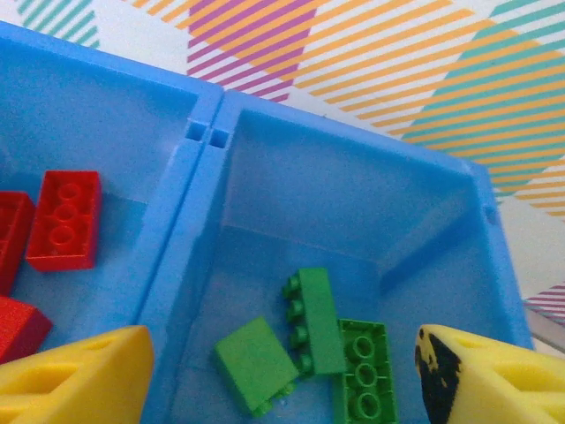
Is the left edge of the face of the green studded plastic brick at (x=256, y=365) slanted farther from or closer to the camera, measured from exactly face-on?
closer
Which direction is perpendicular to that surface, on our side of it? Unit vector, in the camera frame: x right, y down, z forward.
(0.22, -0.55, -0.81)
